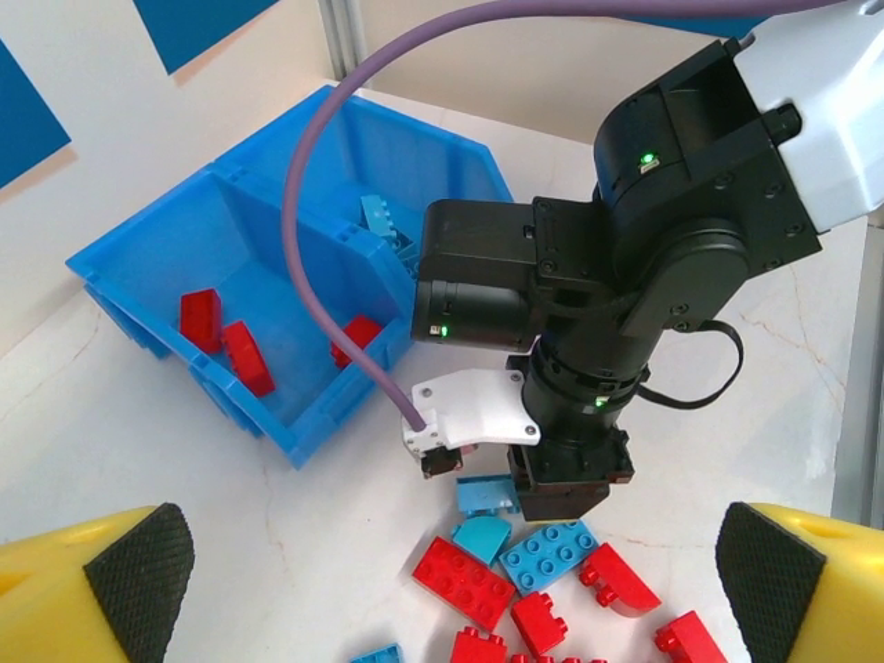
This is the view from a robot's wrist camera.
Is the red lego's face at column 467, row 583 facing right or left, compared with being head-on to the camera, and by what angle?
1° left
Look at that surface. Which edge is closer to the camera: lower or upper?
the lower edge
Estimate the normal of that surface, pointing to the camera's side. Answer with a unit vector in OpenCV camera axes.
[-0.06, -0.57, -0.82]
